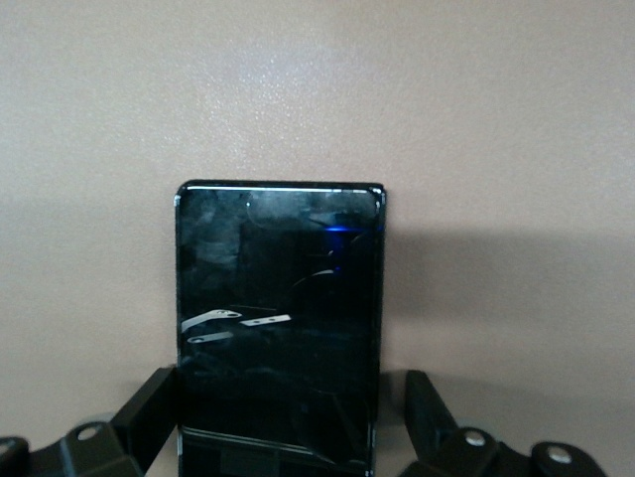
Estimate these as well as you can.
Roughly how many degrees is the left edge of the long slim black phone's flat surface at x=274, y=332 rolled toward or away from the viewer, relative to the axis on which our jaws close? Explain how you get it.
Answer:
Normal (right, down, forward): (-0.11, 0.09, -0.99)
Line between the fingertips: (1.00, -0.01, 0.00)
Result: Away from the viewer by 6°.
